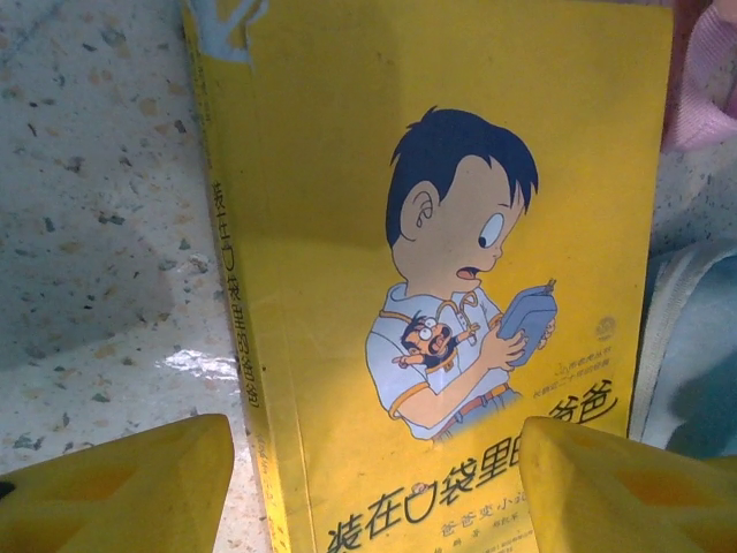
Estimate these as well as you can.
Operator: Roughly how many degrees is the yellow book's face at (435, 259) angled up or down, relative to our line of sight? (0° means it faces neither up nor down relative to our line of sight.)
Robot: 17° down.
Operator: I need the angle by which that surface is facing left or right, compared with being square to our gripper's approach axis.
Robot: 26° right.
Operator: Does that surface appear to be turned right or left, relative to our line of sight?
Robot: Right.
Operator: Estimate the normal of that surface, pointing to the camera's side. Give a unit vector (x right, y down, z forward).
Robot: x=0.41, y=0.28, z=-0.87
